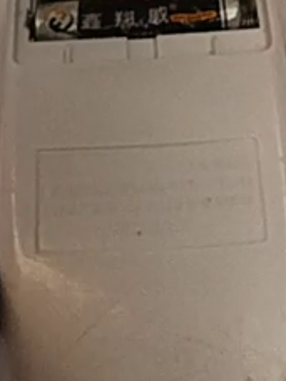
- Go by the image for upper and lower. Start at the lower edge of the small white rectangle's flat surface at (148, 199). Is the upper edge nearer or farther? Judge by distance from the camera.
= farther
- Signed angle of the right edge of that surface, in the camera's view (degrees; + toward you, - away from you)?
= 4
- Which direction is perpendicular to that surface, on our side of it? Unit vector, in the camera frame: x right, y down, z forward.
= (-0.07, -0.22, -0.97)
